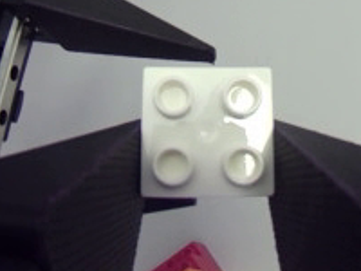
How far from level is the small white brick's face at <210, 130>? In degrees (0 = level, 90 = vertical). 36 deg
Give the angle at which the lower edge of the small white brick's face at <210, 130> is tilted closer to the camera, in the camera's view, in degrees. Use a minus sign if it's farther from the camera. 4
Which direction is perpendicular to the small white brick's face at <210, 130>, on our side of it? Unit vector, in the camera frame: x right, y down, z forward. (-0.02, -0.05, -1.00)
